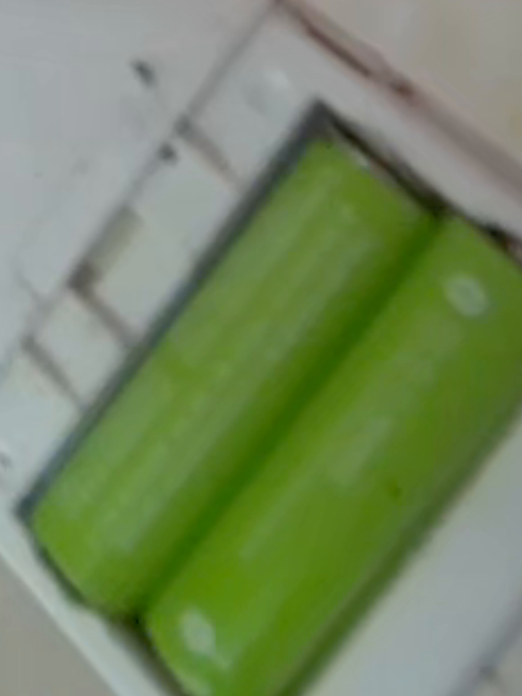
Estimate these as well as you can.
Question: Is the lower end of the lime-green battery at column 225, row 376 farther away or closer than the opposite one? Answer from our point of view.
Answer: farther away

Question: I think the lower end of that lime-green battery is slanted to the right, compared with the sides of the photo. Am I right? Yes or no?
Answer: no

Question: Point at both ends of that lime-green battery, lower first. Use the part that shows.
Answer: column 67, row 588 and column 379, row 167

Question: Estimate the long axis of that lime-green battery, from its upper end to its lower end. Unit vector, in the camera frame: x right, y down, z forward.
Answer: (-0.63, 0.76, 0.17)

